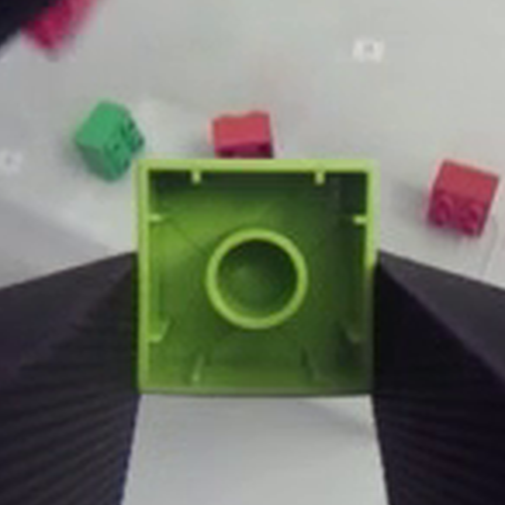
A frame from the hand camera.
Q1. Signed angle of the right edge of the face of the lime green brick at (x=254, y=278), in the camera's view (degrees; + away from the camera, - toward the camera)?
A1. 0

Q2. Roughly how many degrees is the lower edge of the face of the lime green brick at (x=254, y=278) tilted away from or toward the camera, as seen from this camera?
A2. away by 8 degrees

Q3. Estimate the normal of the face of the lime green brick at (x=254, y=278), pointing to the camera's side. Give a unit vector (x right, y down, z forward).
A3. x=-0.01, y=0.10, z=-0.99

